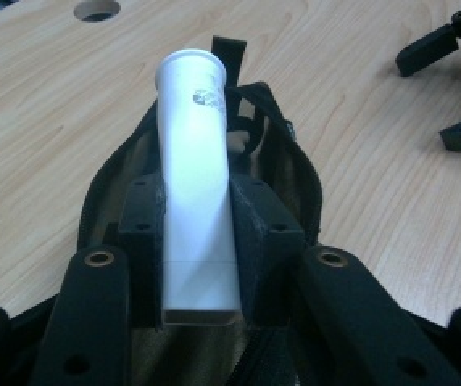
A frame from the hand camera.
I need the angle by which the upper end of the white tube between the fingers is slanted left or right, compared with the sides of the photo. 3° left
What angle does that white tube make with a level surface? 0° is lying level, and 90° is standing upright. 7°
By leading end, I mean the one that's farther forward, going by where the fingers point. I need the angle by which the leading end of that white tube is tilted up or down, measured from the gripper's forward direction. 44° up
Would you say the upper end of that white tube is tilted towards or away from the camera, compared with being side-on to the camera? away from the camera
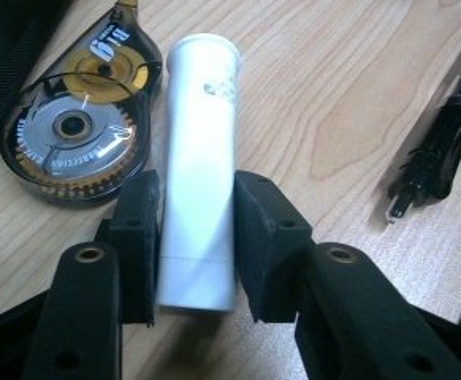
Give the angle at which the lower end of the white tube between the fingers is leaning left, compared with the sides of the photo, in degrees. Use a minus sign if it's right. 2
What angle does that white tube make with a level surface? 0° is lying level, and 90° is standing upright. 11°
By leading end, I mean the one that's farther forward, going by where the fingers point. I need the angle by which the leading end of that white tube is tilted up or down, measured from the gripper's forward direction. 56° up
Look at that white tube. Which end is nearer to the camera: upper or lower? the lower end
